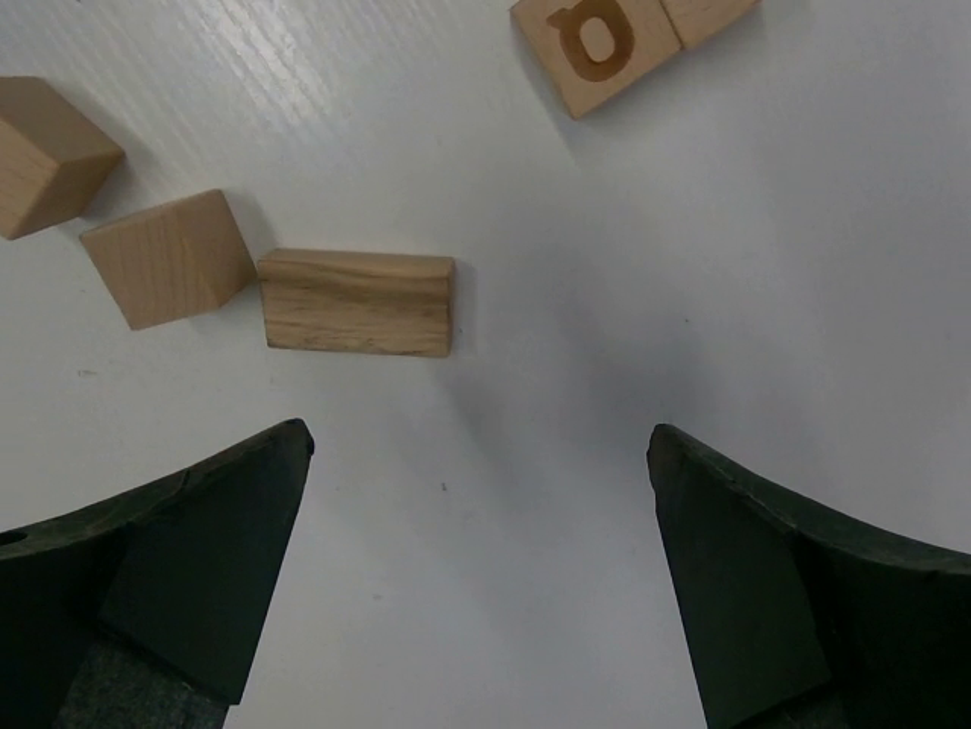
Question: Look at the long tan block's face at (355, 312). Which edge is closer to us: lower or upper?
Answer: The upper edge.

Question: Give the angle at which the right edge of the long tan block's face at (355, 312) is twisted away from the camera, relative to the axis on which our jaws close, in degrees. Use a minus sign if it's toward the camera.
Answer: 1

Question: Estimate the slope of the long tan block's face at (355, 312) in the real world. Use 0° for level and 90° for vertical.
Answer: 2°.

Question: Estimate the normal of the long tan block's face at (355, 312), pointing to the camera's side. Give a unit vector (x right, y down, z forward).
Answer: x=-0.02, y=0.43, z=-0.90

